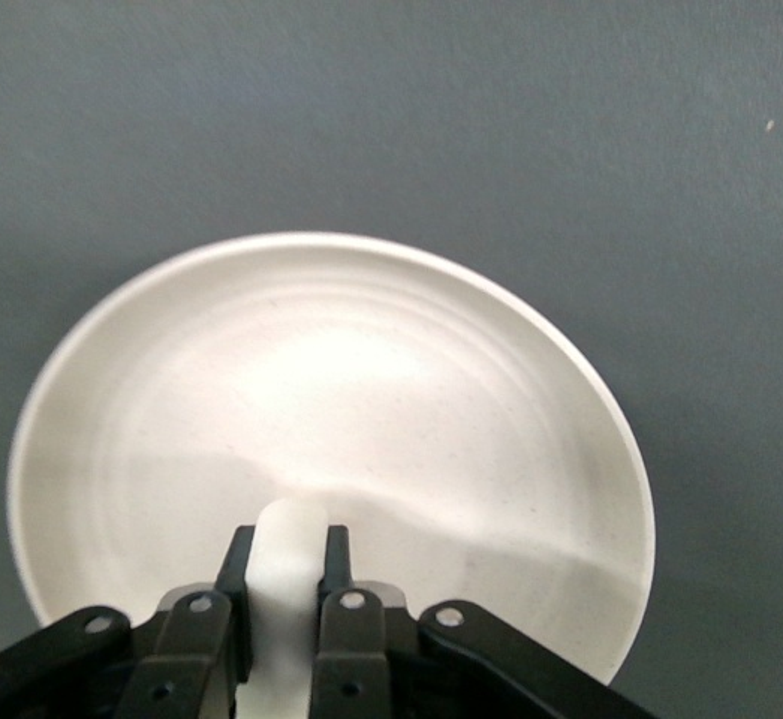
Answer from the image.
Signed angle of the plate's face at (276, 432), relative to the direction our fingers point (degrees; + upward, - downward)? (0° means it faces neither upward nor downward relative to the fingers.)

-12

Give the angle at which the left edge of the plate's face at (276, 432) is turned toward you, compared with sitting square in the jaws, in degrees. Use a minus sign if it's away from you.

-4

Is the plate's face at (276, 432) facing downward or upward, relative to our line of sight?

Down.

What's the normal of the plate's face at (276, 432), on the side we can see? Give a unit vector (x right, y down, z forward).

[0.04, 0.28, -0.96]

